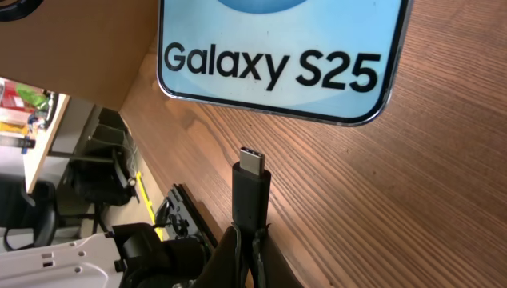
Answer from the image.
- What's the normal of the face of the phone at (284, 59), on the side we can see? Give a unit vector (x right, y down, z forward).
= x=-0.40, y=0.15, z=-0.90
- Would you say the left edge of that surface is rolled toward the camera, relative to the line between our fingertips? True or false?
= false
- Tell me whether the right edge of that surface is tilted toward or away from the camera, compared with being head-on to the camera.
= toward
